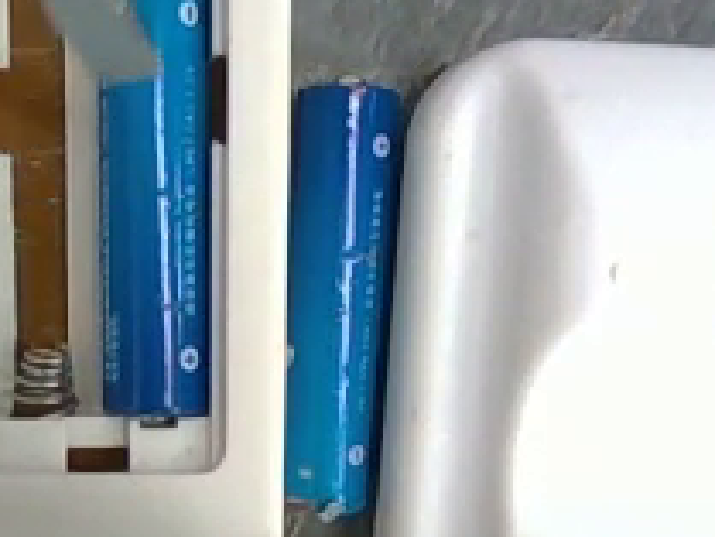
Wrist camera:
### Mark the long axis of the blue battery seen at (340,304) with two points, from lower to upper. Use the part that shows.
(327,518) and (352,80)

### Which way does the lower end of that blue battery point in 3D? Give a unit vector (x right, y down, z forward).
x=-0.05, y=1.00, z=-0.05

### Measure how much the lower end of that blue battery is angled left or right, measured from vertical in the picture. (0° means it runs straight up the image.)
Left by 3°

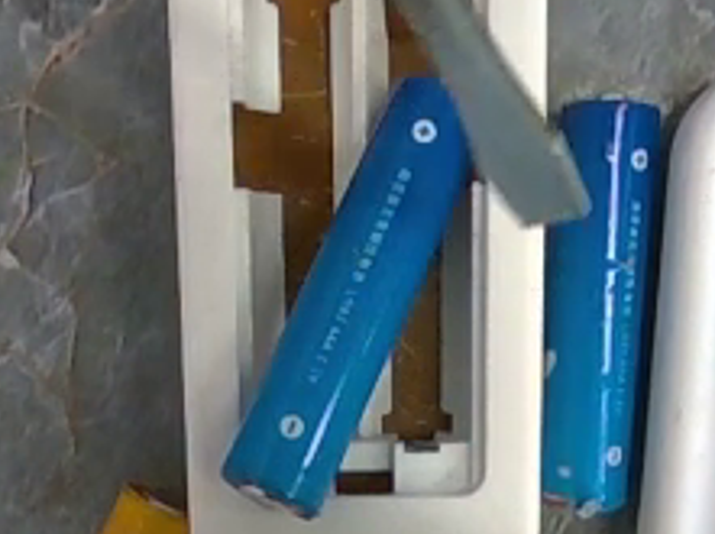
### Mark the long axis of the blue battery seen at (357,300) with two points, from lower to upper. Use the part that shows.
(265,502) and (453,87)

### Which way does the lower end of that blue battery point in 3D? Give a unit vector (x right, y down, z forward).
x=-0.41, y=0.89, z=-0.20

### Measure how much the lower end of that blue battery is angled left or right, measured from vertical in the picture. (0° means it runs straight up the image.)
Left by 24°

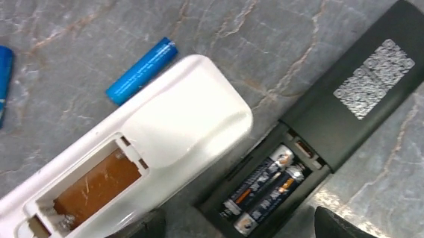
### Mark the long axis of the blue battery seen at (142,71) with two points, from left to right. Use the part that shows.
(112,100) and (173,42)

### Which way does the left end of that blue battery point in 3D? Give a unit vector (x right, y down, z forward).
x=-0.65, y=0.69, z=-0.30

